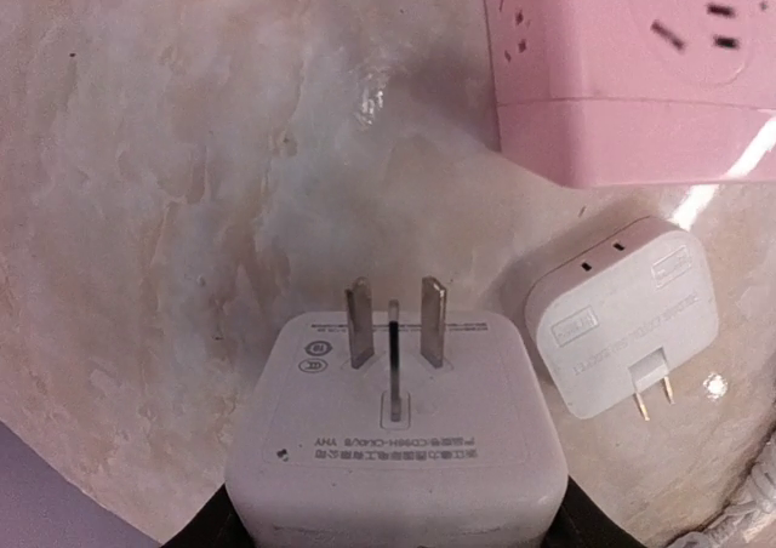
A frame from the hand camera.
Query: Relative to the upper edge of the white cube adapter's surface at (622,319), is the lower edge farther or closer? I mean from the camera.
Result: Farther
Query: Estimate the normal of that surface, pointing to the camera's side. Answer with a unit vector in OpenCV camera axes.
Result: [-0.03, 0.36, -0.93]
